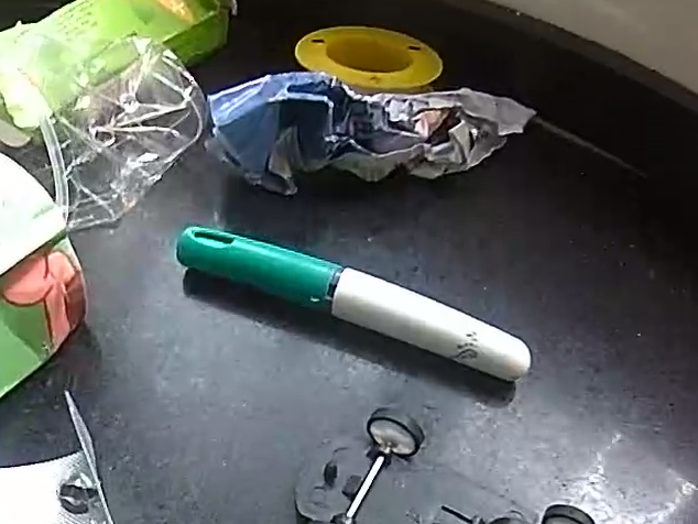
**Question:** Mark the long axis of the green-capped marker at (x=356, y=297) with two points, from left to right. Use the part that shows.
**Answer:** (x=177, y=241) and (x=529, y=368)

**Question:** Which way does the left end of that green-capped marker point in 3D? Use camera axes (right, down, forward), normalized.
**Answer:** (-0.93, -0.30, 0.19)

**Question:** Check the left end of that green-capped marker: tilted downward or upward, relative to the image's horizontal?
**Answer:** Upward

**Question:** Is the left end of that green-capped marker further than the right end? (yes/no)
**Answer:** Yes

